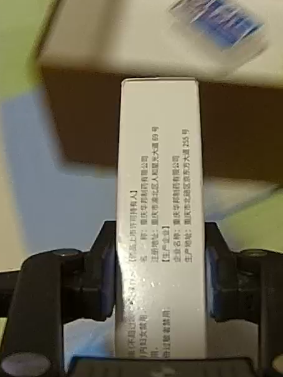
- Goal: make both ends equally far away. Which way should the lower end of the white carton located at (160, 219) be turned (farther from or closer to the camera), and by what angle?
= Turn it 16 degrees farther from the camera.
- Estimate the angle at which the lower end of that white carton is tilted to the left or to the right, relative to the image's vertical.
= 0 degrees.
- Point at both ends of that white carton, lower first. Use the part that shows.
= (160, 358) and (161, 78)
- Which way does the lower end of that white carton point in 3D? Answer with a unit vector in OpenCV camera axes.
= x=-0.02, y=0.95, z=-0.32
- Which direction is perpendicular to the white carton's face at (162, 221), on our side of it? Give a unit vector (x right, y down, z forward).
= x=-0.05, y=-0.32, z=-0.95
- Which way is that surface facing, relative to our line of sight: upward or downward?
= Up.
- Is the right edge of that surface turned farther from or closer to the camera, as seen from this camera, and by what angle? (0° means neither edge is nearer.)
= 0 degrees.
